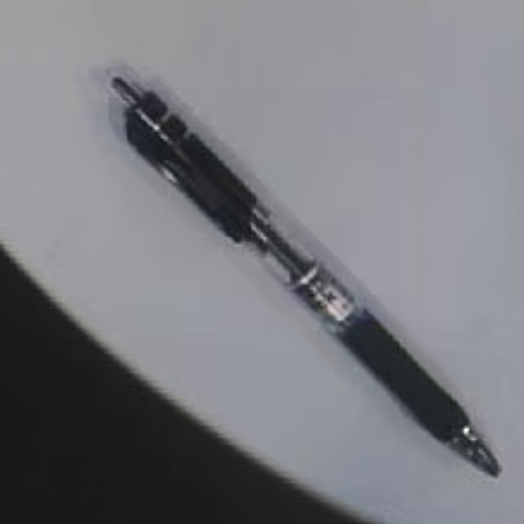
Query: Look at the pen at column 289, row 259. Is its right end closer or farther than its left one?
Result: farther
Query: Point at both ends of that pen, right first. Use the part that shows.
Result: column 501, row 470 and column 109, row 81
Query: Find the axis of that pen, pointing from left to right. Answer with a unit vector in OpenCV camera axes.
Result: [0.66, 0.69, 0.28]
